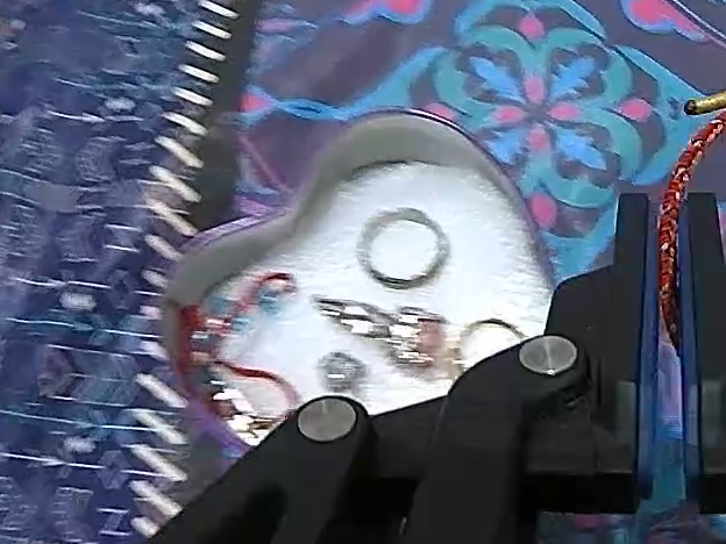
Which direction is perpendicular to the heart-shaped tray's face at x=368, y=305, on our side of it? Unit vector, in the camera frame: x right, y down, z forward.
x=-0.18, y=-0.37, z=-0.91
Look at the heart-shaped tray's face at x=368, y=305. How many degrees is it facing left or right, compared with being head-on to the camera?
11° left
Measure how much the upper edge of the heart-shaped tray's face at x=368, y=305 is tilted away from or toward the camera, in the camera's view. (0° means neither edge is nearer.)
19° away from the camera
